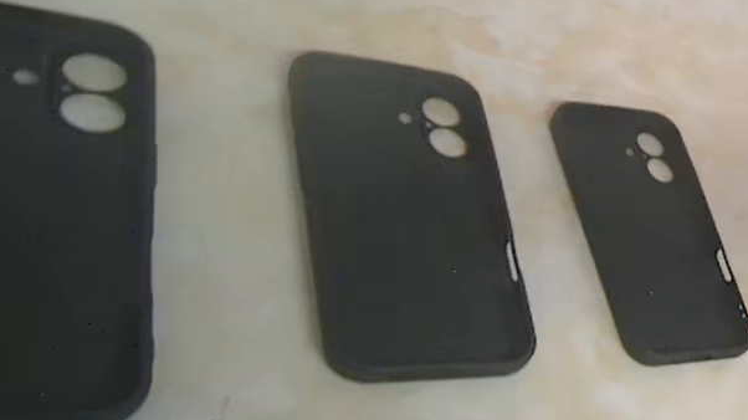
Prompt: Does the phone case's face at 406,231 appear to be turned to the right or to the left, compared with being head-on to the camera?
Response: Right.

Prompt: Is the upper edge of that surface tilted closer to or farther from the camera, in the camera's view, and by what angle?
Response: Farther by 37°.

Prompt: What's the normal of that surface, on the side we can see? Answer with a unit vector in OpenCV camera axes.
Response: [0.28, -0.58, -0.76]

